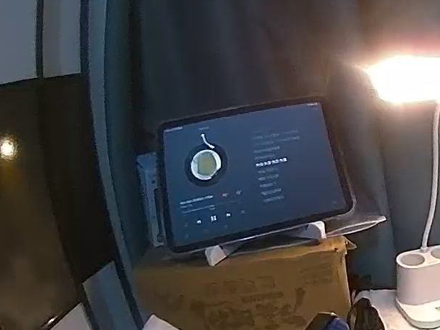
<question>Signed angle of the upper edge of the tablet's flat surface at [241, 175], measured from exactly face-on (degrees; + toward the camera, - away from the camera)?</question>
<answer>-26</answer>
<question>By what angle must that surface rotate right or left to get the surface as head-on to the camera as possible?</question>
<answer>turn it 7 degrees right</answer>
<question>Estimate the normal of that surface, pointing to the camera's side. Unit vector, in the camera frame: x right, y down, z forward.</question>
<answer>(-0.15, -0.45, -0.88)</answer>
